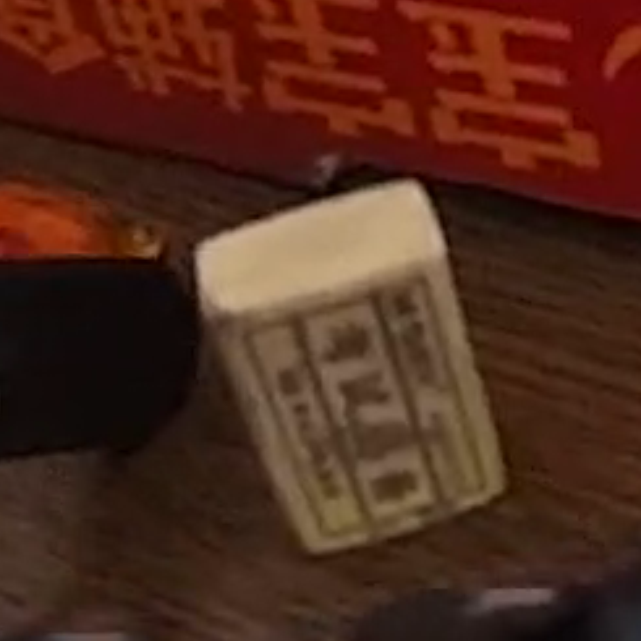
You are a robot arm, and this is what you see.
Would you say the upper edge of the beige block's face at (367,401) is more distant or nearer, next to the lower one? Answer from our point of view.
Nearer
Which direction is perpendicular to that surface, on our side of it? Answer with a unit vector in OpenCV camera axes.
(0.16, 0.61, -0.78)
